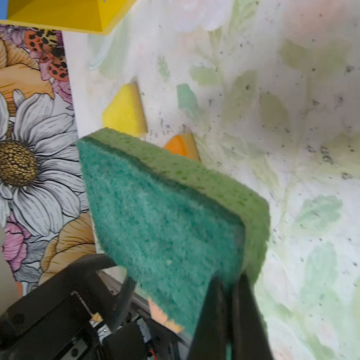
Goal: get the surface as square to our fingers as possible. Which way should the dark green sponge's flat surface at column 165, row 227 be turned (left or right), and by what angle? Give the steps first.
Normal (right, down, forward): (-0.78, 0.35, -0.52)
Fingers: (0.14, -0.59, 0.80)
Result: turn it right by 43°
